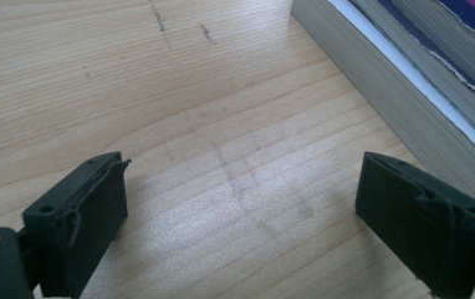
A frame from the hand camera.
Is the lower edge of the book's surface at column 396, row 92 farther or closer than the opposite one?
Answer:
Farther
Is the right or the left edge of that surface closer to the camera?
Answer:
Right
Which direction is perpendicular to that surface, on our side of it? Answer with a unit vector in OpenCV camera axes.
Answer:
(-0.89, 0.35, -0.31)
